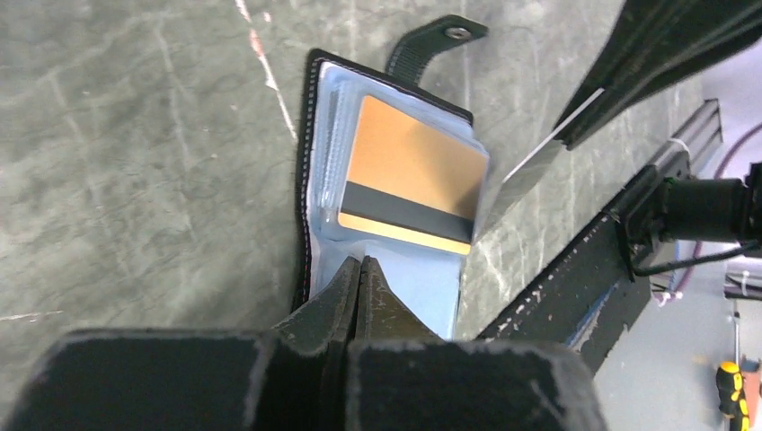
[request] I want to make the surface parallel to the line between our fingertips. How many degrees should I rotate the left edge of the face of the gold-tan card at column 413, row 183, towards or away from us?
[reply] Turn it away from us by 37 degrees.
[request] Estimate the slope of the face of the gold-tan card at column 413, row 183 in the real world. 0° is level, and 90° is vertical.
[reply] 3 degrees.
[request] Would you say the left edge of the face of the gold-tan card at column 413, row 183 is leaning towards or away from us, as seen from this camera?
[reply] Towards.
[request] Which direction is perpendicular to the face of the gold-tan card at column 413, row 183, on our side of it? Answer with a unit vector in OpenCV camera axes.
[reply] [0.61, 0.06, -0.79]
